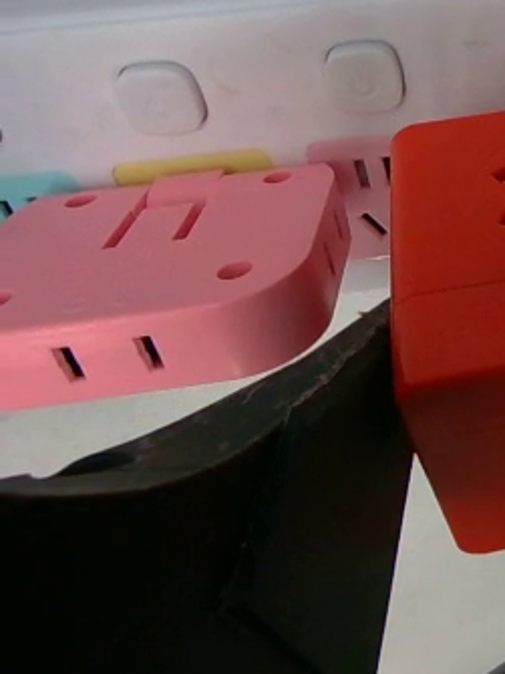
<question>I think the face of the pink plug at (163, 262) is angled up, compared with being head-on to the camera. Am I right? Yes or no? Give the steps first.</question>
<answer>Normal (right, down, forward): [-0.28, -0.78, -0.55]
Result: Yes.</answer>
